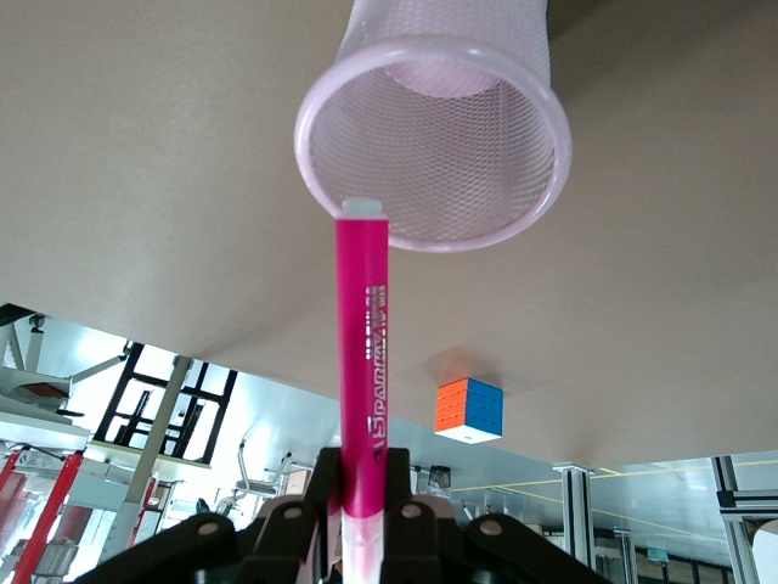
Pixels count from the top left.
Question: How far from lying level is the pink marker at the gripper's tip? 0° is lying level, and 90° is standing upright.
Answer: 46 deg

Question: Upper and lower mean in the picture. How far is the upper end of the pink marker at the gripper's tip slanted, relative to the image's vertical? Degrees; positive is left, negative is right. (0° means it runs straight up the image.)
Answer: 0

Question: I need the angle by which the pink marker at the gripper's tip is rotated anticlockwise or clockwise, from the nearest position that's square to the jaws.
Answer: 2 deg clockwise

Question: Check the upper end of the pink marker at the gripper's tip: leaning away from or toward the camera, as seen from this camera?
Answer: toward the camera

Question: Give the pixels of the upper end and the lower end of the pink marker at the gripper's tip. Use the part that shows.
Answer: x=364, y=200 and x=362, y=583

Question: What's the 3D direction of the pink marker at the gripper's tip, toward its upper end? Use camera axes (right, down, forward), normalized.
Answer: [0.02, -0.97, -0.24]

